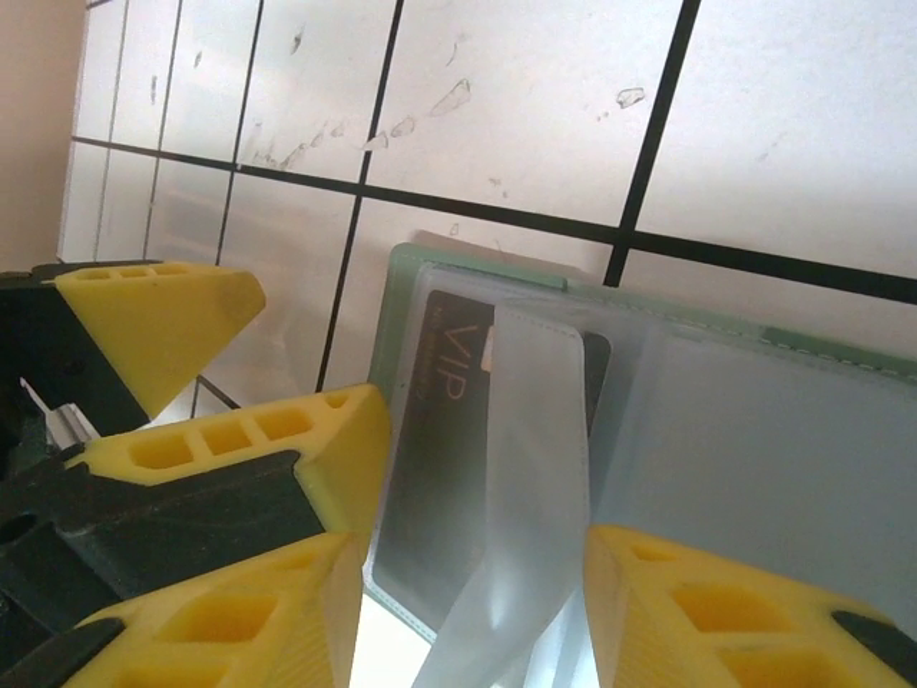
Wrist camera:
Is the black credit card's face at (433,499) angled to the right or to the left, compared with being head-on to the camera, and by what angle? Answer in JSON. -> {"direction": "left", "degrees": 43}
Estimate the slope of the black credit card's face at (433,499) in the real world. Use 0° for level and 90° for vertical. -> 3°
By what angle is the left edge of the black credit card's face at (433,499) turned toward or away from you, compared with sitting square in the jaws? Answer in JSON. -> {"direction": "away", "degrees": 39}
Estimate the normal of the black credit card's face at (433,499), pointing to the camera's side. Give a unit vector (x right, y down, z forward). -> (-0.64, -0.03, -0.77)
